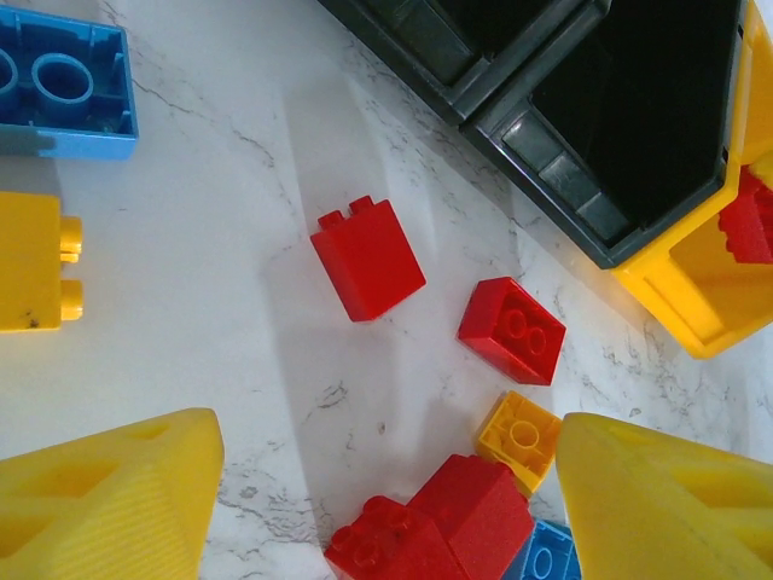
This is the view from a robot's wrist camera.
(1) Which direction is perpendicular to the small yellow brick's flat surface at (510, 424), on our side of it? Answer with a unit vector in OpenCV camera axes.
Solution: [-0.09, -0.60, -0.80]
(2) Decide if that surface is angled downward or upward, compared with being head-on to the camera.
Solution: Upward.
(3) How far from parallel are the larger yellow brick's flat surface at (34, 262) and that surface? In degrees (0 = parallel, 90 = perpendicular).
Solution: 49 degrees.
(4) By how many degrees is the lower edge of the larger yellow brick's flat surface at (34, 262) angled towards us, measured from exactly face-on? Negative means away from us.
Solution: 8
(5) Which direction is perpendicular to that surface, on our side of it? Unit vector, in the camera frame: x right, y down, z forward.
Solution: [0.58, -0.10, -0.81]
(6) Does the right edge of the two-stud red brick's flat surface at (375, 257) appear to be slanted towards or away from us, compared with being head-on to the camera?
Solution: Away from us.
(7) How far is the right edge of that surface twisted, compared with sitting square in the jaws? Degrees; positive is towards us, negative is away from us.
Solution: -35
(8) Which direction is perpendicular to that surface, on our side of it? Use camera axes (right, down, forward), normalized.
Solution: [0.56, -0.09, -0.83]
